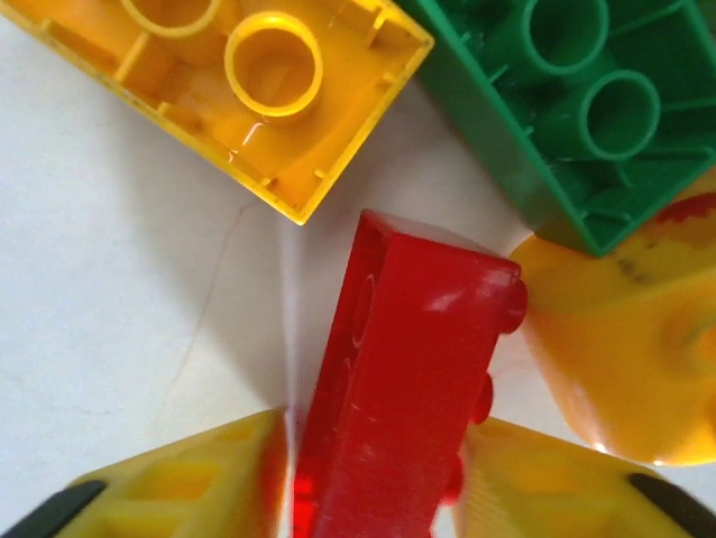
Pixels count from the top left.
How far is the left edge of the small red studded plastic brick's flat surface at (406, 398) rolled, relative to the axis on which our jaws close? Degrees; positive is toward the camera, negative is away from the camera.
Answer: 3
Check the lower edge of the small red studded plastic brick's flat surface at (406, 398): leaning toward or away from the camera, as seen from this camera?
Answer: Away from the camera
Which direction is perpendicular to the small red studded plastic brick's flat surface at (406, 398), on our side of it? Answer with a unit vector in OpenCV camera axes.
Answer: (0.03, 0.22, -0.98)
